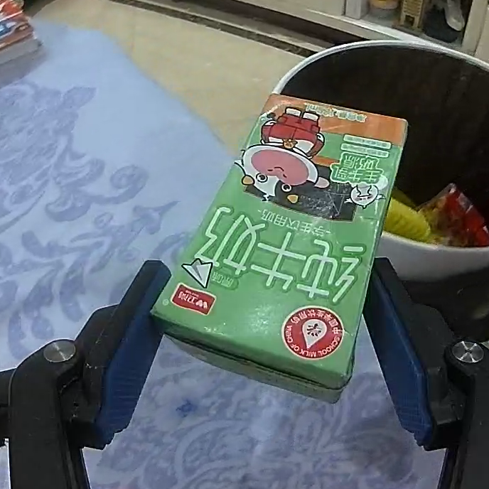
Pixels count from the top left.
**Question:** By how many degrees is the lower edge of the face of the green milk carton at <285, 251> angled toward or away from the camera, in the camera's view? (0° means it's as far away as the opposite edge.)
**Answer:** 30 degrees toward

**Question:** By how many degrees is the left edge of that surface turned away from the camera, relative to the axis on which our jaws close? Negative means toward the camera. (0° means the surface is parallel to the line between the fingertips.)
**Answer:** 4

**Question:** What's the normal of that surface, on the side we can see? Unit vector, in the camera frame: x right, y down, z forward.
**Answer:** (-0.08, -0.52, -0.85)

